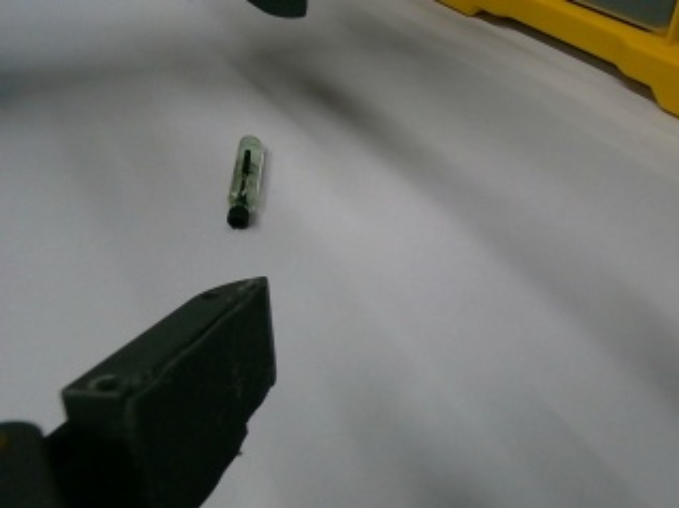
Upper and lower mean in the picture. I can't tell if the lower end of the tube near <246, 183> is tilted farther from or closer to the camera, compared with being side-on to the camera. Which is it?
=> Closer.
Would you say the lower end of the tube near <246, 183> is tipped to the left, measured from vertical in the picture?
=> Yes.
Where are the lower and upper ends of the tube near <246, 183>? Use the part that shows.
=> <237, 228> and <254, 136>
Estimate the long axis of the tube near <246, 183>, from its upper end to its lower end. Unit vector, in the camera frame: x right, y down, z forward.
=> [0.00, 0.77, -0.63]
